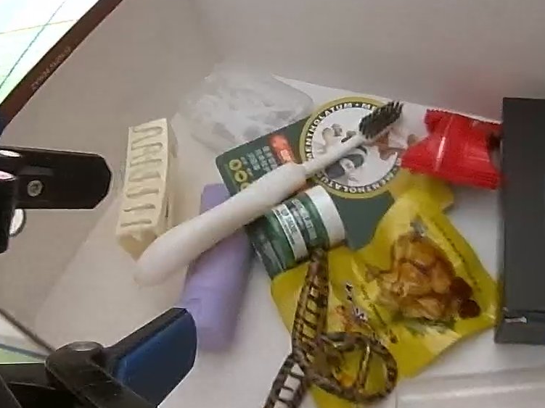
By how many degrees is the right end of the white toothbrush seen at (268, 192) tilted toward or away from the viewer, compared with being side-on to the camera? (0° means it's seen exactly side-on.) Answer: away from the viewer by 17°
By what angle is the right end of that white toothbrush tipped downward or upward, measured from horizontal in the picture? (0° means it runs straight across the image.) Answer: upward by 32°
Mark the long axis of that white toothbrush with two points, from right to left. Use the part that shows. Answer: (405, 110) and (133, 277)
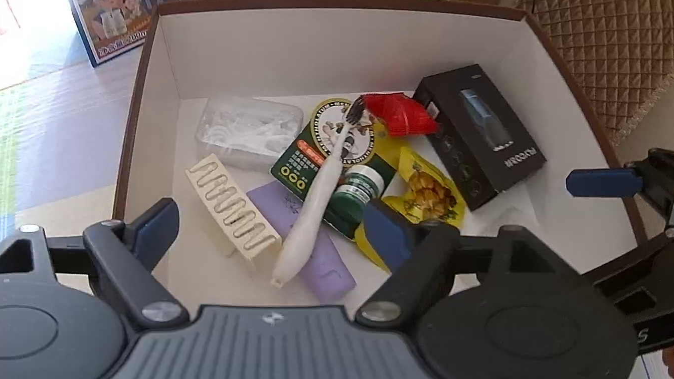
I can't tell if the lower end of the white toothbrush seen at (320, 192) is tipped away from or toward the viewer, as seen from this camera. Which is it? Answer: toward the viewer
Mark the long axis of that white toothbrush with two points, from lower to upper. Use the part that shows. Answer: (279, 287) and (358, 95)
